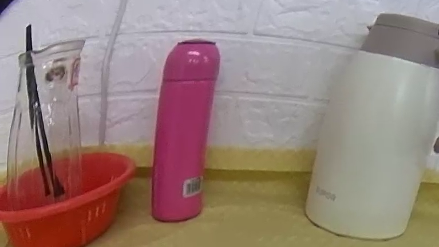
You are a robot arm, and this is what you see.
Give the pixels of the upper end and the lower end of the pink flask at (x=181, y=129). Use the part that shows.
(x=195, y=39) and (x=175, y=221)
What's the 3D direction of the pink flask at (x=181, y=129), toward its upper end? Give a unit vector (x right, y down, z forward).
(0.07, -0.99, -0.16)
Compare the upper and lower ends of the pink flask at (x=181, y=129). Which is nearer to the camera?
upper
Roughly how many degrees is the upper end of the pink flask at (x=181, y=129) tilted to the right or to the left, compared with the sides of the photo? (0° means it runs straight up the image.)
6 degrees right
